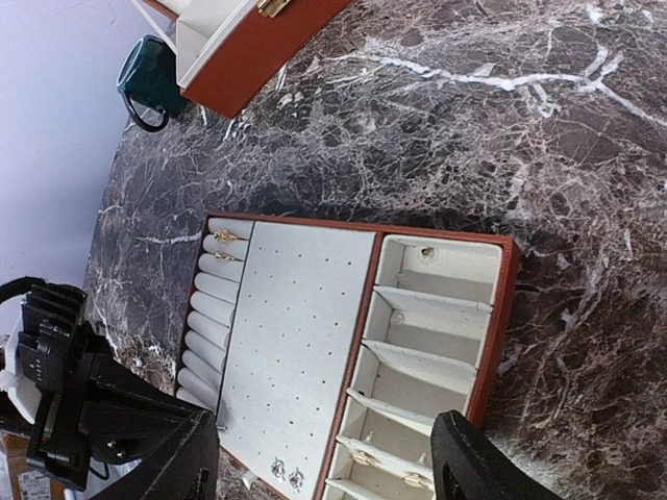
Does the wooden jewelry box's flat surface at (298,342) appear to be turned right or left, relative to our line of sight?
Left
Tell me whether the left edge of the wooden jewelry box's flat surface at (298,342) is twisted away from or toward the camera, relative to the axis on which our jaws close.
Away
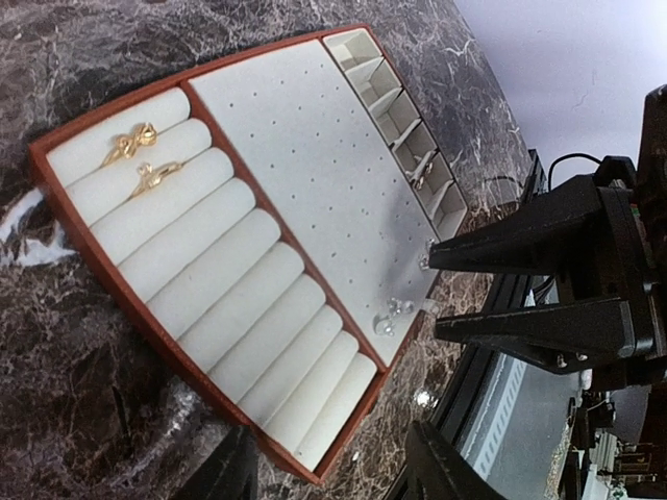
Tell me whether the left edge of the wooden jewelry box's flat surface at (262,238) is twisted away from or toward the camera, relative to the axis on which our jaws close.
Toward
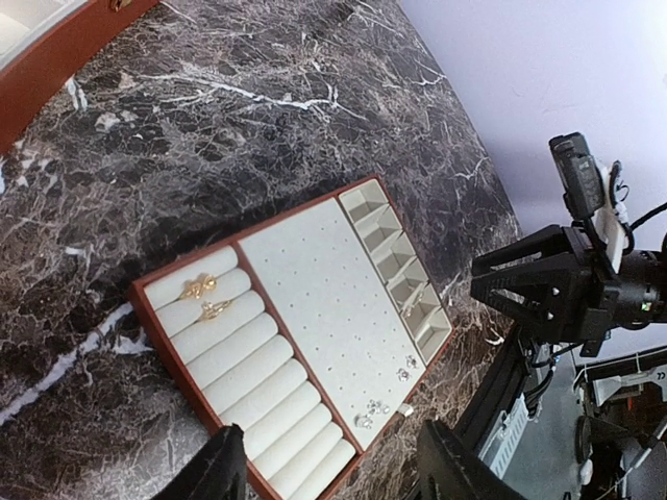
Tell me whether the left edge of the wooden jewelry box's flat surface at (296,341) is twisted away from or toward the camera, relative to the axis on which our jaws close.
Toward
